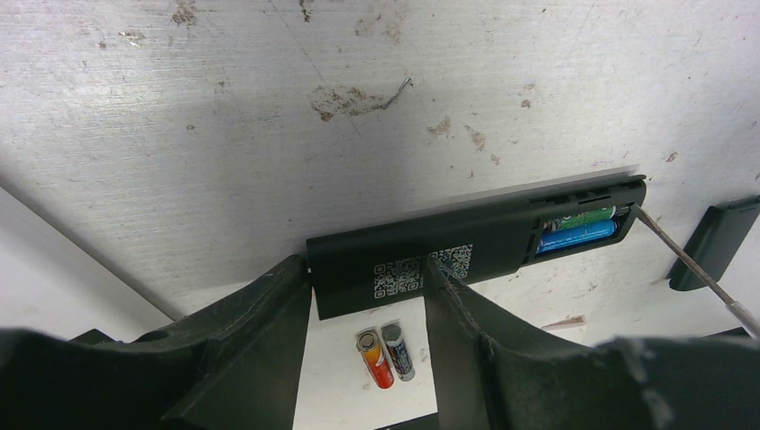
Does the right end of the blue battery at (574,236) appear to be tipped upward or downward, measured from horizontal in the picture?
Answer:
upward
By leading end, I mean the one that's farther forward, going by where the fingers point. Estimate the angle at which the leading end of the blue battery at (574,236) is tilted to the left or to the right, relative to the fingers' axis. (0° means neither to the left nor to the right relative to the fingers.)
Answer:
72° to the right
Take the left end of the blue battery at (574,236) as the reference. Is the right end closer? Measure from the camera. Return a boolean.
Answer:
false
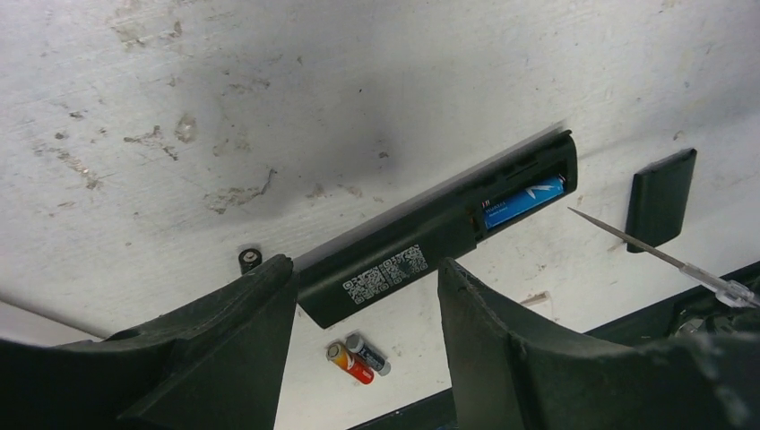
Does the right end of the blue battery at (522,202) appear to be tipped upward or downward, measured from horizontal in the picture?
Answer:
upward
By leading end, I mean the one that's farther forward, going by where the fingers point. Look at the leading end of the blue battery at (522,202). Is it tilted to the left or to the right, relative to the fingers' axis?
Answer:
to the right
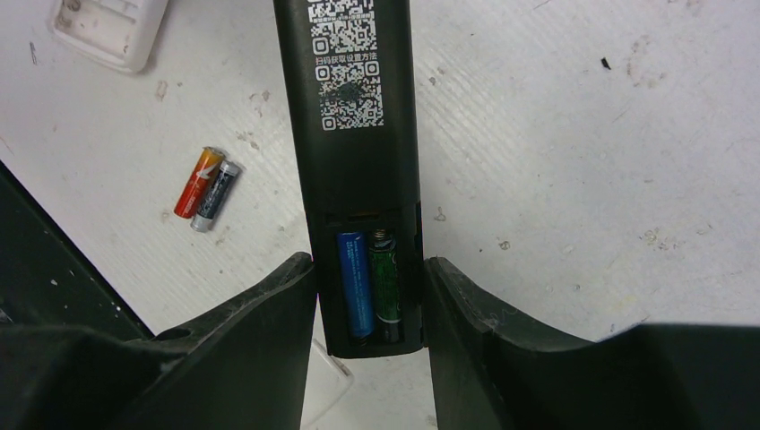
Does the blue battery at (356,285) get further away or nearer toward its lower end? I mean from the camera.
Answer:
further away
